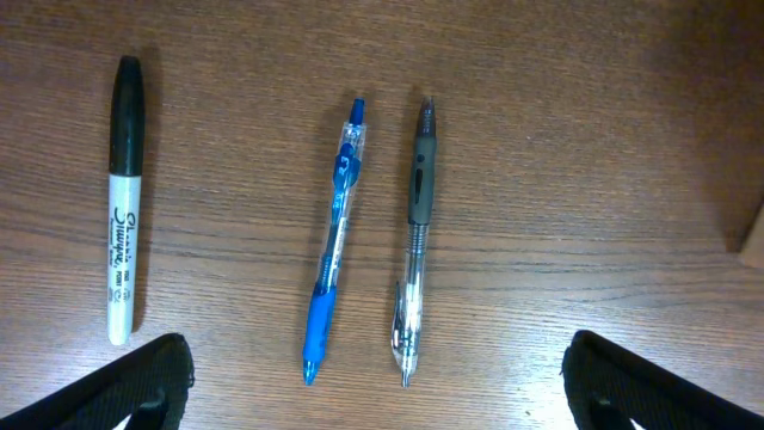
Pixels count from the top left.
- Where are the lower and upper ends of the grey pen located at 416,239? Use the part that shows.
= 401,386 and 430,97
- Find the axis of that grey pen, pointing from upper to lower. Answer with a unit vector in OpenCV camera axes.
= x=-0.08, y=0.97, z=0.24
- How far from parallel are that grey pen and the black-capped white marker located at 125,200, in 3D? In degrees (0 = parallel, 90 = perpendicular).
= 6 degrees
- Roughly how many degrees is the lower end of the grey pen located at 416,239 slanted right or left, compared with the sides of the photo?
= Left by 6 degrees
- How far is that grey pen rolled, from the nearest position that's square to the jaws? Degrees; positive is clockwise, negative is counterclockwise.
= 4
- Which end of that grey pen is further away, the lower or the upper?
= Lower
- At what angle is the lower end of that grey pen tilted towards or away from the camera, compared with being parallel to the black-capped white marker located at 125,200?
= Away by 3 degrees
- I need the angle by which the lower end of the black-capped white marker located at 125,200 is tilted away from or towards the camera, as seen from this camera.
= Away by 15 degrees
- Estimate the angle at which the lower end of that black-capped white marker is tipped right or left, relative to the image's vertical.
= Left by 2 degrees
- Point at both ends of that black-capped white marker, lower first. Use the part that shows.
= 119,344 and 131,56
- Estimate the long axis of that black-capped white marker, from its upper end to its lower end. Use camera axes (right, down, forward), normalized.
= x=-0.18, y=0.96, z=0.21
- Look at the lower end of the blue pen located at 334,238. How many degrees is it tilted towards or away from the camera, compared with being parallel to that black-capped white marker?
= Away by 1 degree
